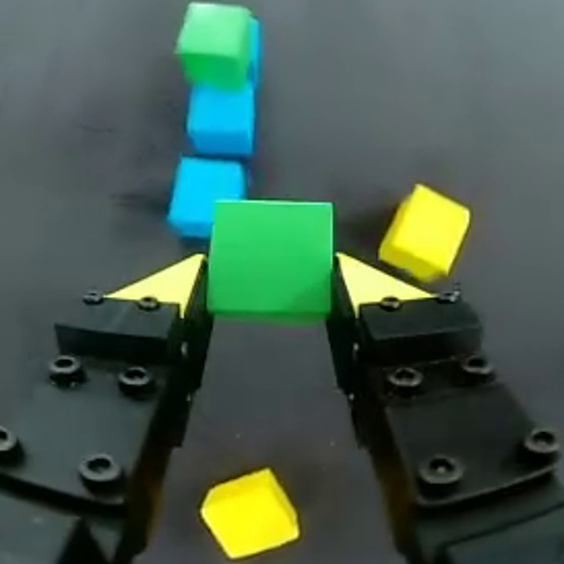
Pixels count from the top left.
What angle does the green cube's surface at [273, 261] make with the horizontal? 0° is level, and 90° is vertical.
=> 1°.
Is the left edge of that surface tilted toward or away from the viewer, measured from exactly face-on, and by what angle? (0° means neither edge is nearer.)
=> Toward by 1°.
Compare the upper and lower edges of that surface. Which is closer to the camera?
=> Lower.
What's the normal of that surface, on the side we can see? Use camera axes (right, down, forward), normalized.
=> (0.03, -0.12, -0.99)
